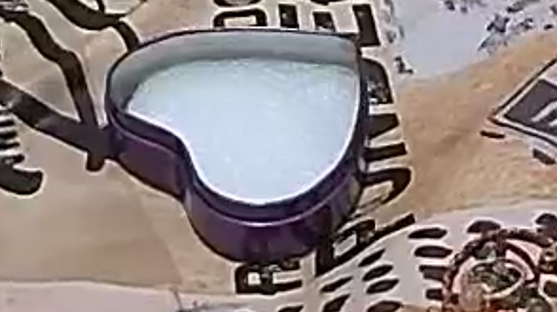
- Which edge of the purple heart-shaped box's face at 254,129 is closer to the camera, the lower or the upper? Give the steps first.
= Normal (right, down, forward): x=-0.03, y=-0.67, z=-0.74
Result: The lower edge
